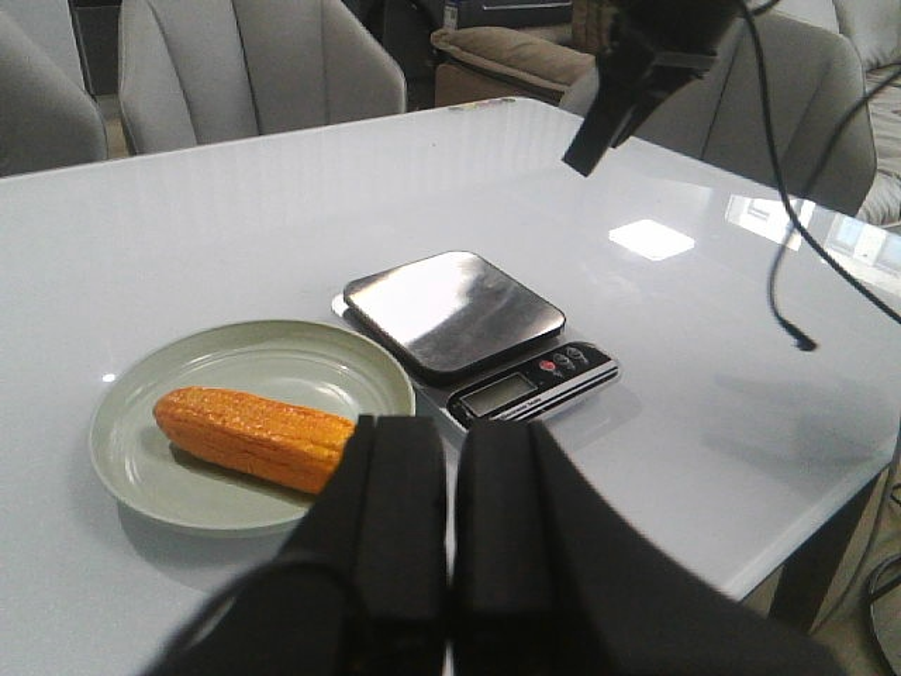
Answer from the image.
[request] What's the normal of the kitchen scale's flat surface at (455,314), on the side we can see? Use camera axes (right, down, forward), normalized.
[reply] x=0.07, y=-0.81, z=-0.58
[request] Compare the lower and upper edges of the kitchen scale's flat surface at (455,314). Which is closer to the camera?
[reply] lower
